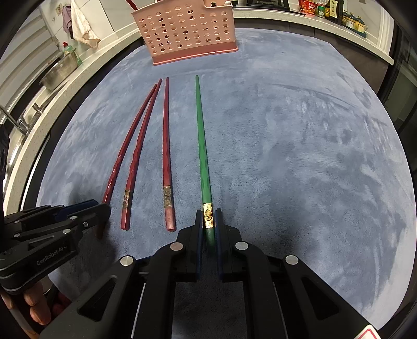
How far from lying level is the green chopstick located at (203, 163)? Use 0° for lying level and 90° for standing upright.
1°

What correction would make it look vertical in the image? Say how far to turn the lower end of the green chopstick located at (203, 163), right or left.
turn it 5° left

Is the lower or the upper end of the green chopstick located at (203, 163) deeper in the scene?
upper

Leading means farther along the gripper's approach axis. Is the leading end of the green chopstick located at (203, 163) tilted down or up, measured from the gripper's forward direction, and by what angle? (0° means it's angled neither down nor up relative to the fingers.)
48° up

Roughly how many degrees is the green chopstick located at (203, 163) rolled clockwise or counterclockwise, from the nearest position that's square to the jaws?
7° counterclockwise

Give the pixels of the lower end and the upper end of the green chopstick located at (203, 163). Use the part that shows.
(211, 251) and (196, 75)

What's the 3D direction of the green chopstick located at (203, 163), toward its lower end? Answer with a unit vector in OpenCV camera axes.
(0.09, 0.87, -0.49)

